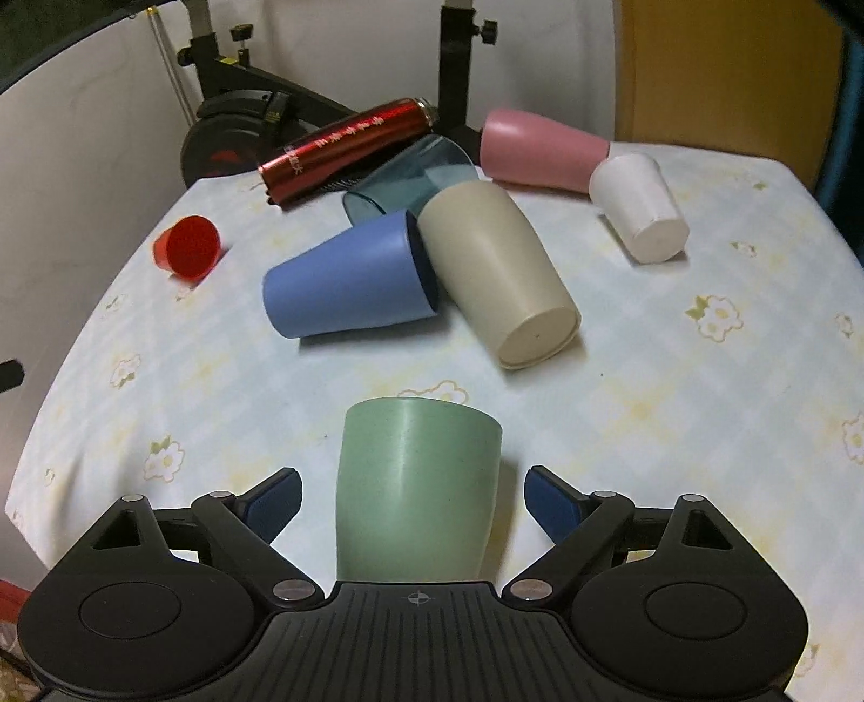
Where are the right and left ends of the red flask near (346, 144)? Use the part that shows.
(431, 105) and (264, 192)

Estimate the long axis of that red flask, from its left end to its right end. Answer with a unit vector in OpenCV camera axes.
(0.86, -0.51, 0.06)

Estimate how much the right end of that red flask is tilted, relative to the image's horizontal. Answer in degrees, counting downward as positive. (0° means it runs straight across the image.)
-27

